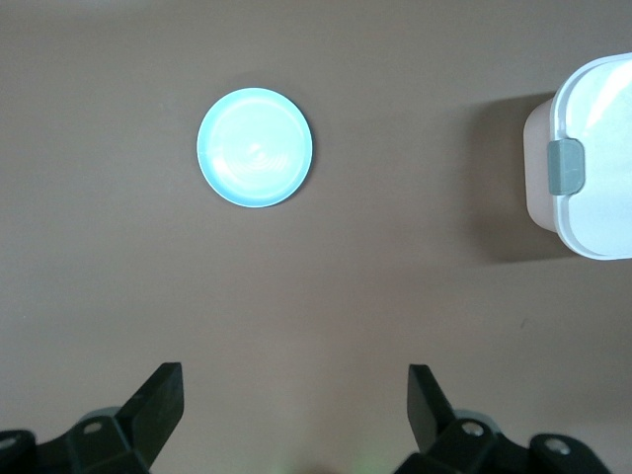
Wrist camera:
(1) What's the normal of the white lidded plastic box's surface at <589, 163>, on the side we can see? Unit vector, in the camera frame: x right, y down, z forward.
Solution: (-0.01, 0.13, -0.99)
